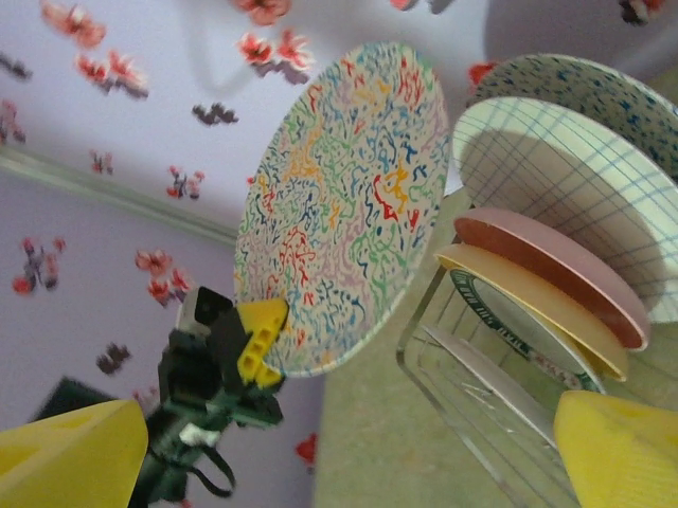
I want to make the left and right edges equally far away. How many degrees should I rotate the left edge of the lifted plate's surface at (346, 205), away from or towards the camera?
Turn it towards the camera by 54°
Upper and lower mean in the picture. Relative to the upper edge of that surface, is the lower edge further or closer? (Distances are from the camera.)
Closer
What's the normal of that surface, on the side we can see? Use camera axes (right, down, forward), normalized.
[-0.78, -0.23, -0.58]
